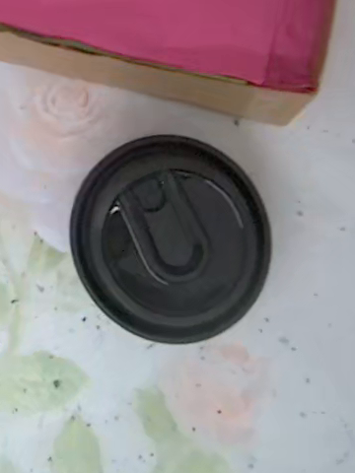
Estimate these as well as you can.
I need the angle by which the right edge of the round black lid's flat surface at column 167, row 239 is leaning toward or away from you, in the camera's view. away by 4 degrees
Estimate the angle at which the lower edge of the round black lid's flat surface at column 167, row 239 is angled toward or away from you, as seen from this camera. toward by 4 degrees
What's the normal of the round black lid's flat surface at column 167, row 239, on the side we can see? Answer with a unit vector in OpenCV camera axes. (0.08, -0.08, -0.99)
